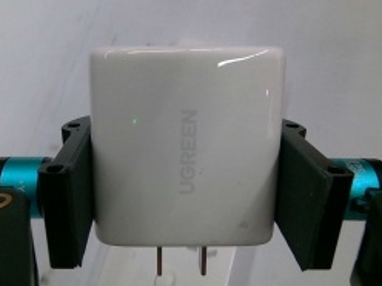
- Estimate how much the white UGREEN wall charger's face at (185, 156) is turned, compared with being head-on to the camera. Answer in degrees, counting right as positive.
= 5
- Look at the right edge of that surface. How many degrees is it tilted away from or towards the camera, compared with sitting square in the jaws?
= Towards by 1 degree.
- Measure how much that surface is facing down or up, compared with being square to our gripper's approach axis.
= Up by 6 degrees.
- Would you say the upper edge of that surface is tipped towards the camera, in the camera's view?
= Yes.
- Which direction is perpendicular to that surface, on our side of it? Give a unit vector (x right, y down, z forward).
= x=0.10, y=0.21, z=-0.97
